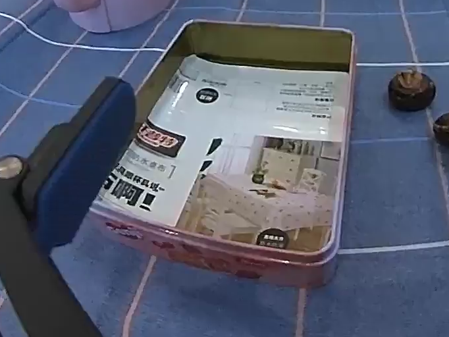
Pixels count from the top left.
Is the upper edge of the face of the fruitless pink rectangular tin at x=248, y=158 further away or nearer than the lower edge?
Further away.
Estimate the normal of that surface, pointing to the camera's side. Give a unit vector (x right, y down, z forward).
(-0.13, -0.60, -0.79)
